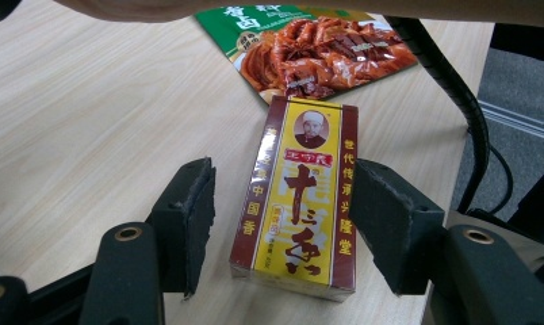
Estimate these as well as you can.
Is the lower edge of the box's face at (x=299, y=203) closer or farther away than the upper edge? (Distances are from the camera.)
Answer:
Closer
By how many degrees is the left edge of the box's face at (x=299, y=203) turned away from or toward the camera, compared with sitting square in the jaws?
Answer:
0°
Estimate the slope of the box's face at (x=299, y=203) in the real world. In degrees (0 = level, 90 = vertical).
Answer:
1°
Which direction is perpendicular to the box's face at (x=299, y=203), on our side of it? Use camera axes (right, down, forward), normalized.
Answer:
[0.04, -0.59, -0.81]
